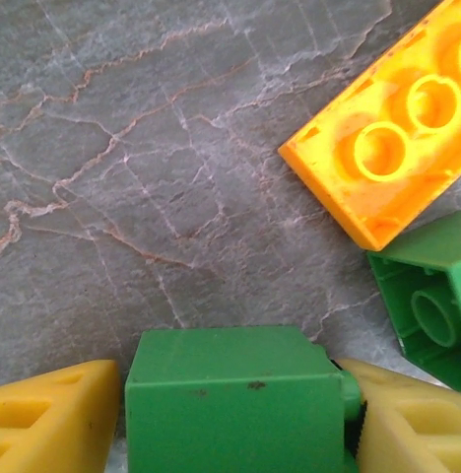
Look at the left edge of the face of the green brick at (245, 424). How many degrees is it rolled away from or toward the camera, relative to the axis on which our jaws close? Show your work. Normal (right, down, forward): x=0.09, y=-0.01, z=-1.00
Line between the fingertips: x=1.00, y=-0.02, z=0.02
Result: 4 deg toward
